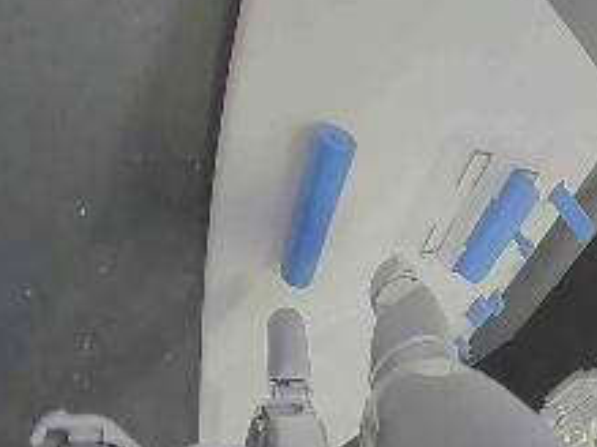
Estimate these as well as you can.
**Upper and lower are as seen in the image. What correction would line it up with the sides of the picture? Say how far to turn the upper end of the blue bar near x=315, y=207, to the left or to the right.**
Turn it to the left by 16°.

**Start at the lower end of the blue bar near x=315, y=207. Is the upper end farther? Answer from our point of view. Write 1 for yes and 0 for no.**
0

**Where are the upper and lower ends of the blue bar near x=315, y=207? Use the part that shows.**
x=339, y=128 and x=293, y=285

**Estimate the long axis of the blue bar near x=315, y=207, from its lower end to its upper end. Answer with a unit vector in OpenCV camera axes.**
[0.25, -0.80, -0.54]

